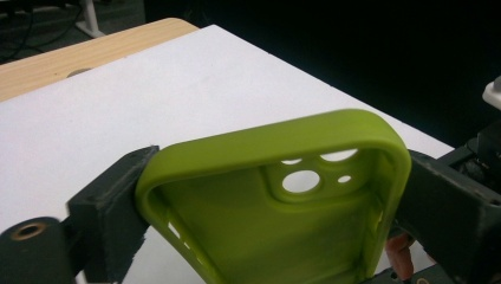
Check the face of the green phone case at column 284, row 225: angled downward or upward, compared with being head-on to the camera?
down
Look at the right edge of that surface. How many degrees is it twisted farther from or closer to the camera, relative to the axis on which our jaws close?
5 deg farther
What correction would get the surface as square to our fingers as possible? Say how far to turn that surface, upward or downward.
turn it 17 deg up
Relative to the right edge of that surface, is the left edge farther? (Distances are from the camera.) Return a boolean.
false
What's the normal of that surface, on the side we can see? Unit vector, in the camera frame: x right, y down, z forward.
x=0.08, y=0.56, z=-0.83
